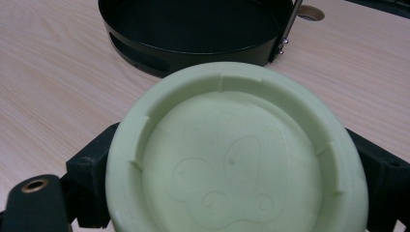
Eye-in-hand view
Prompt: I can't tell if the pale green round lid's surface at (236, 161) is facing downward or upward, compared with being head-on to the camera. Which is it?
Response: Up.

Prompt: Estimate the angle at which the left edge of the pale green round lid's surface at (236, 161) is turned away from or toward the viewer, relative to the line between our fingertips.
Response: 0°.

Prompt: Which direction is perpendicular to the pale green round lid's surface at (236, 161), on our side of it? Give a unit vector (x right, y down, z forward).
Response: x=0.01, y=-0.40, z=-0.92

